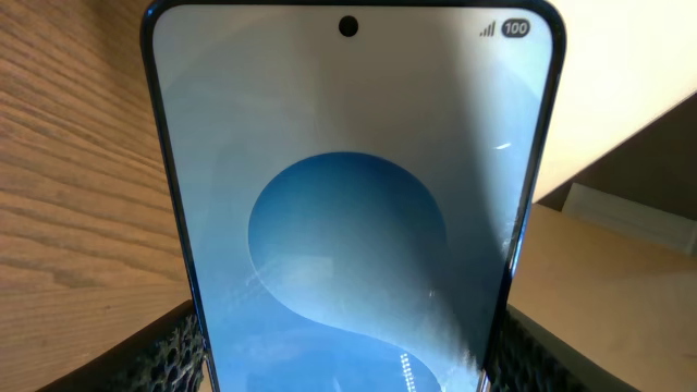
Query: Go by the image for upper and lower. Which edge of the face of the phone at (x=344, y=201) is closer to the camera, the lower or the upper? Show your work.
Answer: Normal (right, down, forward): [-0.04, 0.37, -0.93]
Result: upper
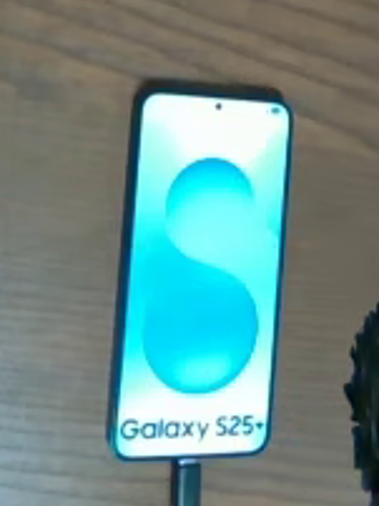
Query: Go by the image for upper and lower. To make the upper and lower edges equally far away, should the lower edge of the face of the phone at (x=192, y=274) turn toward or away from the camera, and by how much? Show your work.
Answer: Normal (right, down, forward): [0.44, 0.16, -0.88]
Result: turn it 12 deg toward the camera
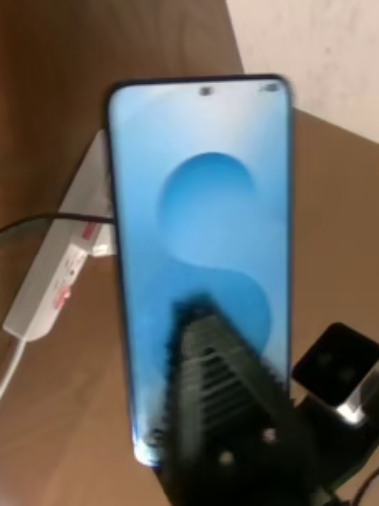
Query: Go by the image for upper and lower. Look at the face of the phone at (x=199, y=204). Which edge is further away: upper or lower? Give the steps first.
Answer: Normal (right, down, forward): [0.37, 0.24, -0.90]
Result: lower
